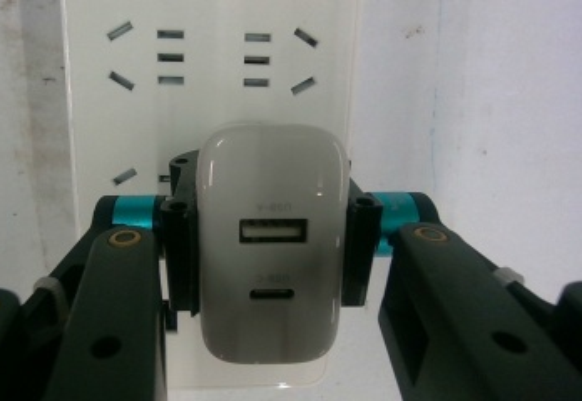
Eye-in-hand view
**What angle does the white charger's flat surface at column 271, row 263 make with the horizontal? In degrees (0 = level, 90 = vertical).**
5 degrees

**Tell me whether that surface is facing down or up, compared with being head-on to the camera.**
Down

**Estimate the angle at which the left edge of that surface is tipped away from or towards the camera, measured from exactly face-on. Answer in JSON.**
{"direction": "towards", "degrees": 5}

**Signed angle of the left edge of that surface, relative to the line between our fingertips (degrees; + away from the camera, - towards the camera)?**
2

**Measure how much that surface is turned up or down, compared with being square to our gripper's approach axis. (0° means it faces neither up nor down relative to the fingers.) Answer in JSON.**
{"direction": "up", "degrees": 7}

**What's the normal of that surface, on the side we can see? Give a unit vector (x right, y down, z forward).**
[0.14, 0.19, -0.97]

